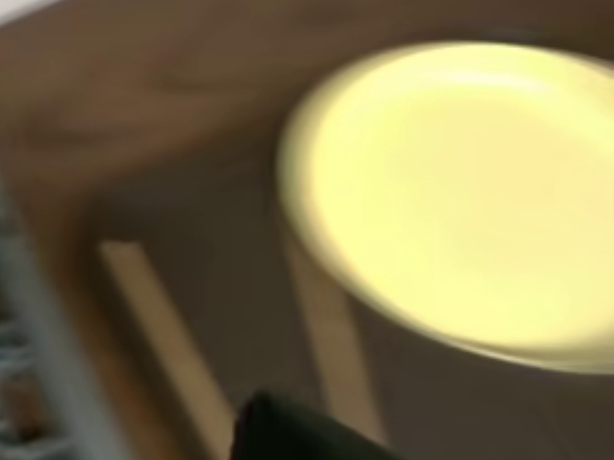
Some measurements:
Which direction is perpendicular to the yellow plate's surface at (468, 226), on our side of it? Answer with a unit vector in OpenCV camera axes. (0.19, -0.50, -0.85)
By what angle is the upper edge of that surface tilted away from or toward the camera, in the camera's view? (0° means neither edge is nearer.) 32 degrees away from the camera
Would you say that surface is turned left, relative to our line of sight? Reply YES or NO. NO
